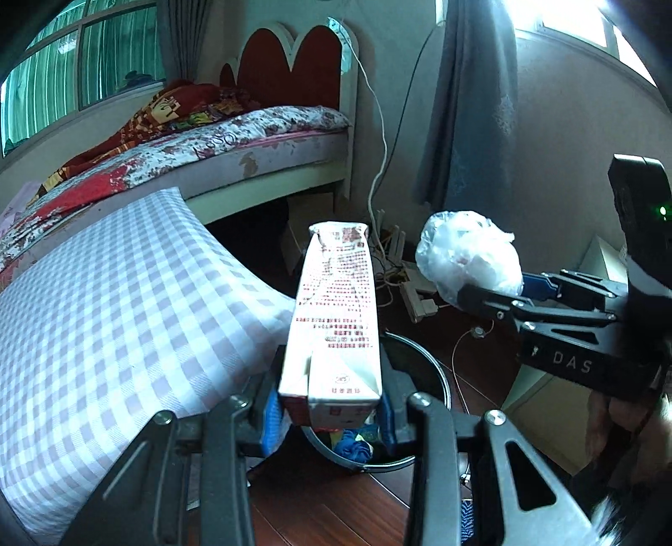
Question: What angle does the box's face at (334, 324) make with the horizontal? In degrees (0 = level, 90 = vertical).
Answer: 3 degrees.

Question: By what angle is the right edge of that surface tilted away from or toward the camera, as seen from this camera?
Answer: 0 degrees.

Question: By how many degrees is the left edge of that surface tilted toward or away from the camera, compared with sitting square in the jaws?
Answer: Away by 2 degrees.

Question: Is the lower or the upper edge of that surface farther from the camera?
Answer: Upper.

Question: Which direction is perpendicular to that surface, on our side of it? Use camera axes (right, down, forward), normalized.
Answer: [0.00, -0.73, -0.69]

